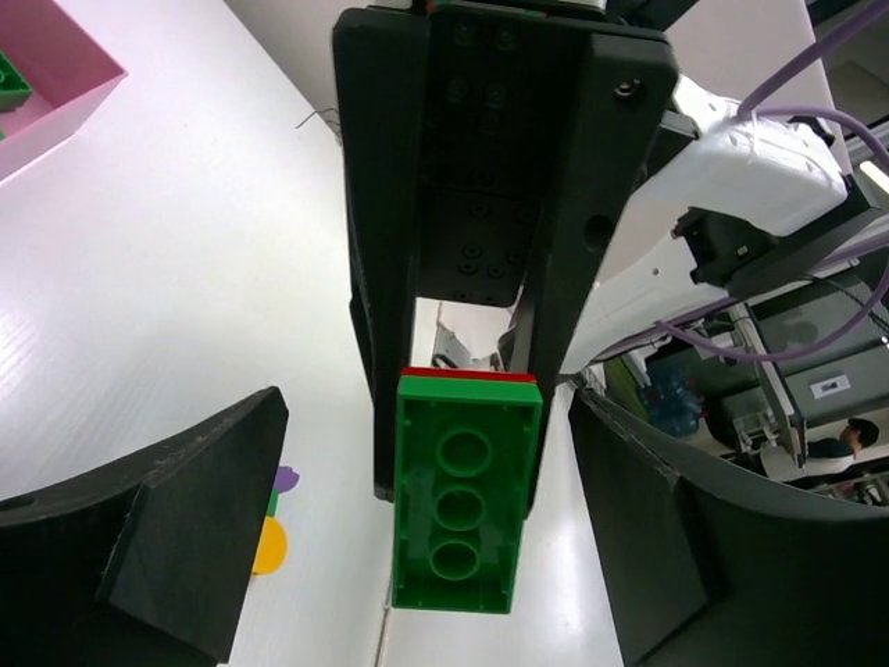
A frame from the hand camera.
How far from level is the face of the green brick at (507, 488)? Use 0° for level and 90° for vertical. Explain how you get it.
Normal (right, down, forward): (-0.02, 0.38, -0.93)
Up: (0.80, -0.40, -0.45)
Result: 75°.
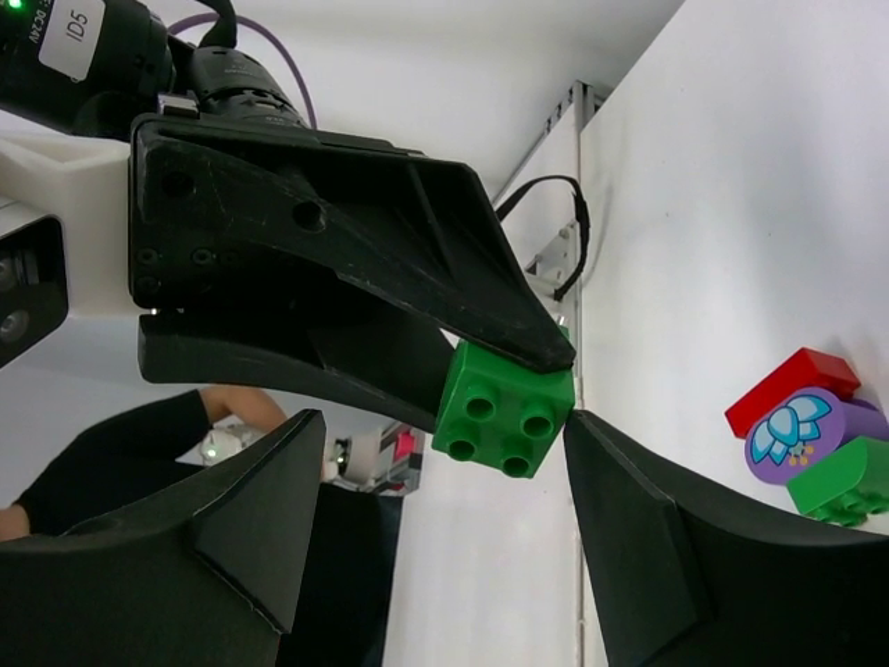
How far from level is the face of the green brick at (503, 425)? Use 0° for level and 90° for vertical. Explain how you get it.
Normal (right, down, forward): (-0.17, 0.47, -0.87)
Up: (-0.93, -0.24, -0.27)
Result: 74°.
